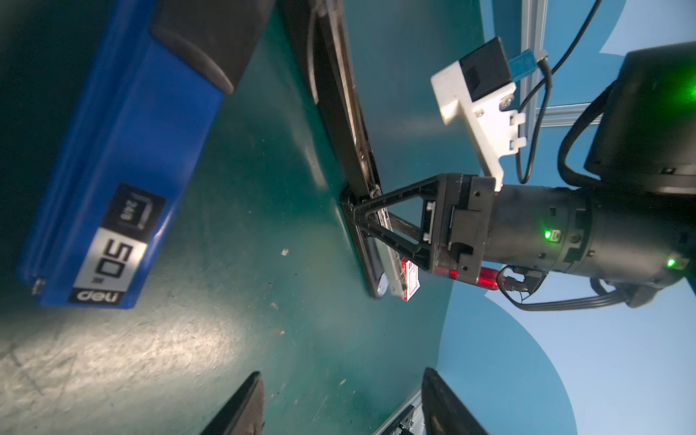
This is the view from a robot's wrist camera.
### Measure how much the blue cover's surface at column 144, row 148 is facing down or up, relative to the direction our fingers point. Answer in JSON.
{"direction": "down", "degrees": 2}

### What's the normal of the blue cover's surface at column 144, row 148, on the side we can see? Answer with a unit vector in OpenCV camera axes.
[0.68, 0.32, -0.66]

